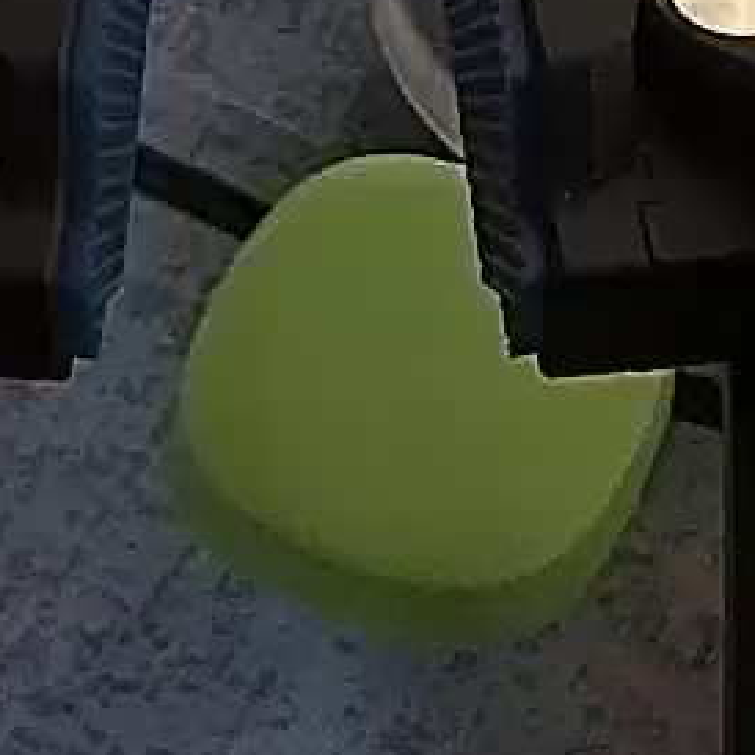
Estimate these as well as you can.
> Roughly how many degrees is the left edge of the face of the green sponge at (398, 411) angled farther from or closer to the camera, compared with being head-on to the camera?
0°.
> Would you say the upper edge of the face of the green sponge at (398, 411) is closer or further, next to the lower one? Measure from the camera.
Further.
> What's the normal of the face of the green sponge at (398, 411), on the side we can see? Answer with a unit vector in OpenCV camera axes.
(-0.01, -0.22, -0.98)
